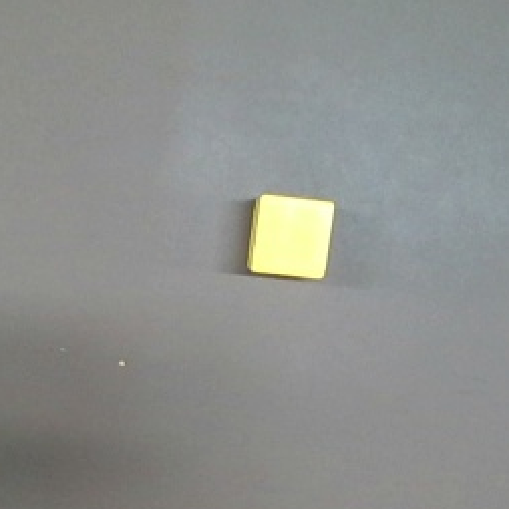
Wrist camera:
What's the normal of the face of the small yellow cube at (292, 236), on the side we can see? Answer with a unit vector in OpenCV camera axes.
[0.01, 0.06, -1.00]
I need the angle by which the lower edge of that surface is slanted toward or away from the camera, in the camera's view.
2° away from the camera.
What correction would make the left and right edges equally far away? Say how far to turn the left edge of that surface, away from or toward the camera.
Turn it 3° away from the camera.
